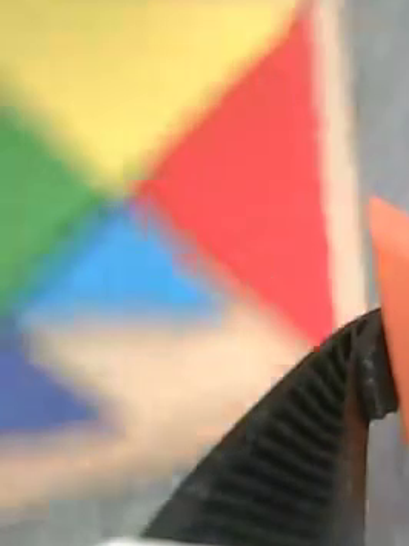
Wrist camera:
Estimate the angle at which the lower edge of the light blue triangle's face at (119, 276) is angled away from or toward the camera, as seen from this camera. 0°.
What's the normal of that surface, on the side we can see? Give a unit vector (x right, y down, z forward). [0.20, -0.01, -0.98]
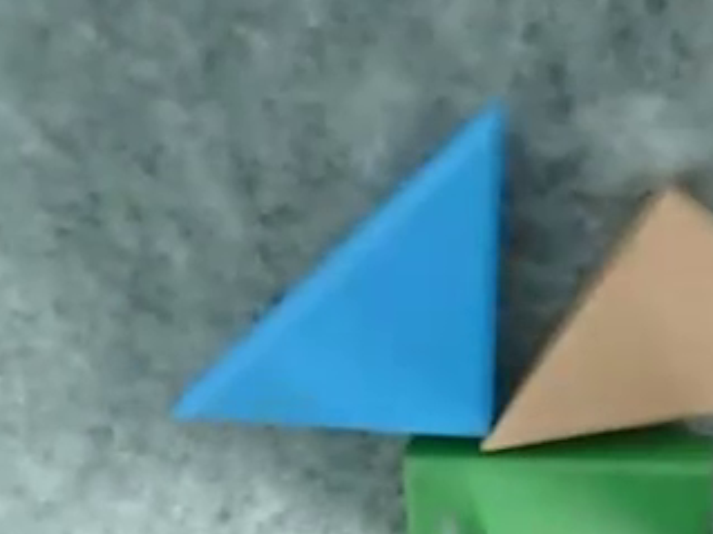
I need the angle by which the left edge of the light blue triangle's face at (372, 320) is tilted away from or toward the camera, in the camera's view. Away by 10°.
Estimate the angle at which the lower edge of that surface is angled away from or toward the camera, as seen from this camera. Away by 19°.
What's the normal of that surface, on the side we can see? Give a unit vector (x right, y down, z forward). [-0.18, 0.27, -0.95]
